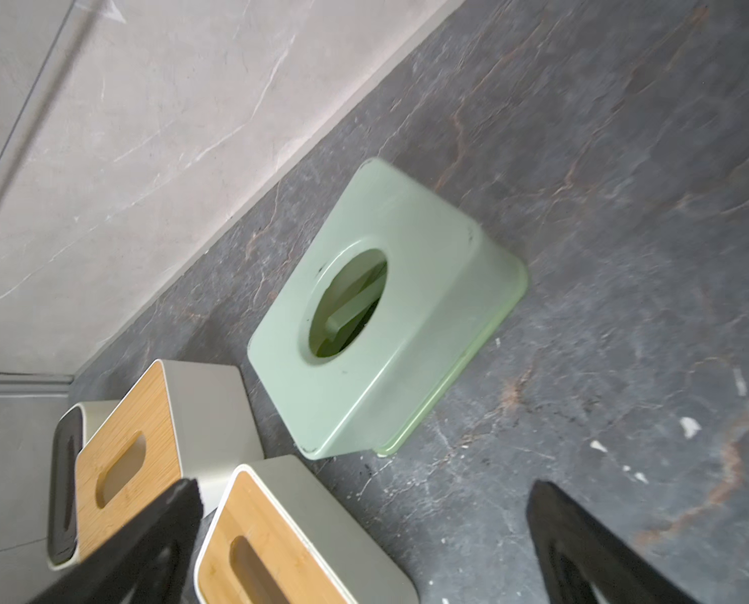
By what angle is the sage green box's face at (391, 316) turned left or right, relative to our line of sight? 27° left
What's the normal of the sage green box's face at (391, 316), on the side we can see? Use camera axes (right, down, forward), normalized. [-0.50, -0.17, -0.85]
